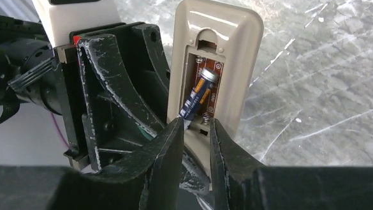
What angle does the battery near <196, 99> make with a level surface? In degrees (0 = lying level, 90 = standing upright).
9 degrees
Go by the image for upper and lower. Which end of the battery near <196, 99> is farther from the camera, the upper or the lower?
The lower end
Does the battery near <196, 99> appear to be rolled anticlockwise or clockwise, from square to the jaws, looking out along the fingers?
Clockwise
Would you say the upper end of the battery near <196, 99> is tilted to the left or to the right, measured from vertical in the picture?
To the right
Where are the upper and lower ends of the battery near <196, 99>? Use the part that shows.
<213, 71> and <179, 126>
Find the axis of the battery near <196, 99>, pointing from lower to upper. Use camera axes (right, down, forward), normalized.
(0.46, -0.77, -0.44)
